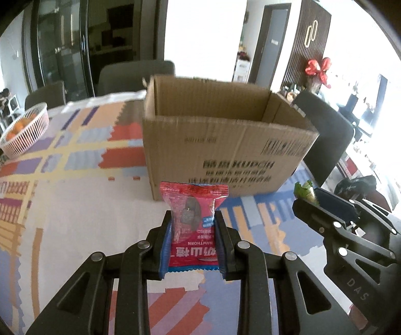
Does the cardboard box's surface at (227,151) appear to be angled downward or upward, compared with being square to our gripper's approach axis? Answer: down
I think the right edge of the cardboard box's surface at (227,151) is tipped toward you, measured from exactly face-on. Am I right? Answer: no
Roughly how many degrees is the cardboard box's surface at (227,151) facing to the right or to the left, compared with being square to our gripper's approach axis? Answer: 8° right
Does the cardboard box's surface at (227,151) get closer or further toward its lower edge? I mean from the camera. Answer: further
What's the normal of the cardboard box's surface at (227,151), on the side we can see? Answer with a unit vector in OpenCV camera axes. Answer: (0.14, 0.76, -0.64)
